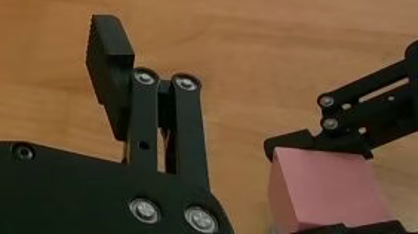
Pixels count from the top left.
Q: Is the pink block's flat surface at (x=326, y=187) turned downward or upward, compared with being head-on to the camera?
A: Upward
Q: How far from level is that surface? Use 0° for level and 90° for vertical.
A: 3°
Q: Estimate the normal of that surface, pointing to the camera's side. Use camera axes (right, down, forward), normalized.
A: (0.06, -0.64, -0.77)
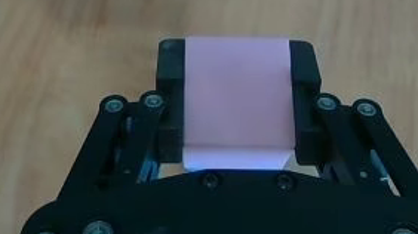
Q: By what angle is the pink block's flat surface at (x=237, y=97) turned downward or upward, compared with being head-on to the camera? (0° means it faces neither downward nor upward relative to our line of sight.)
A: 19° upward
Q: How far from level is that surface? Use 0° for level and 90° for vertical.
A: 4°
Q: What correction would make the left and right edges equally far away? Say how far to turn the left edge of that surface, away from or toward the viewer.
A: Turn it 6° away from the viewer
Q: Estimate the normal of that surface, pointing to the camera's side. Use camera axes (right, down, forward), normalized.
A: (0.06, -0.29, -0.95)
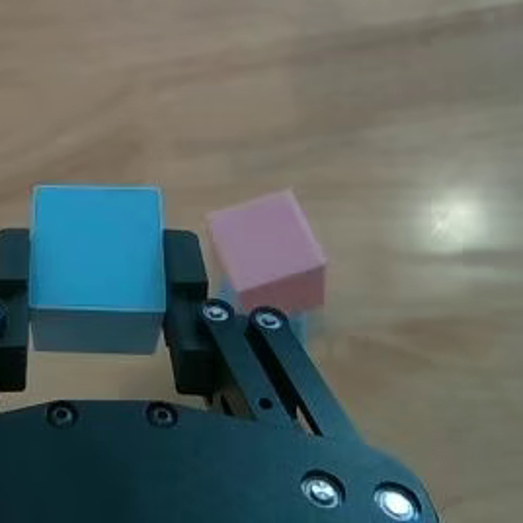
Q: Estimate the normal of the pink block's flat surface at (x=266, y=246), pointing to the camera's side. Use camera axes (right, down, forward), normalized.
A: (-0.03, -0.50, -0.87)
